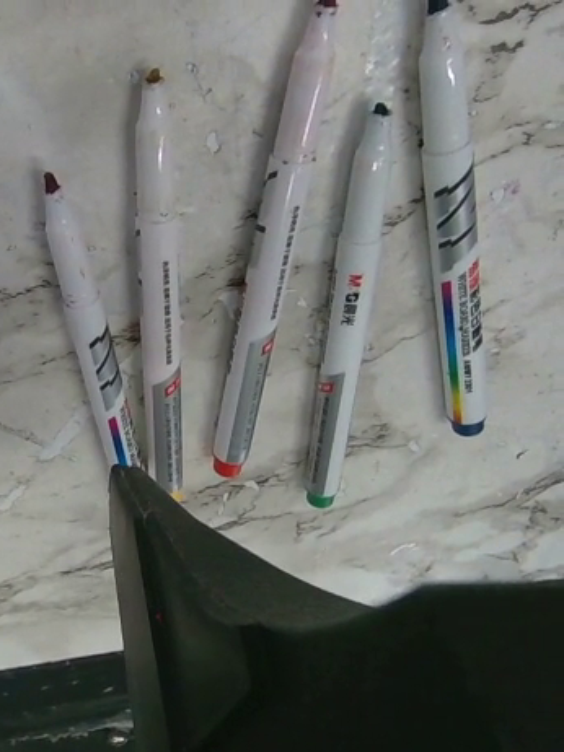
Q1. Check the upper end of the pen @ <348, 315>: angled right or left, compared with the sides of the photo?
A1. right

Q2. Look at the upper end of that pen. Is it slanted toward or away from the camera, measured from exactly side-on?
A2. toward the camera

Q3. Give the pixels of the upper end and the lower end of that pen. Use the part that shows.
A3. <379, 103> and <319, 508>

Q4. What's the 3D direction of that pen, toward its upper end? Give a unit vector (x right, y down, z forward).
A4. x=0.06, y=-0.79, z=-0.61

